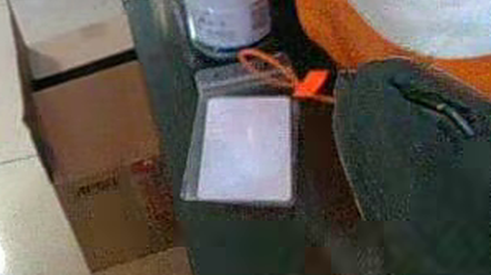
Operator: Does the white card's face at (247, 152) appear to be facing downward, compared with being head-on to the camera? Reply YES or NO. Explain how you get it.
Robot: Normal (right, down, forward): (-0.08, -0.65, -0.76)
Result: NO
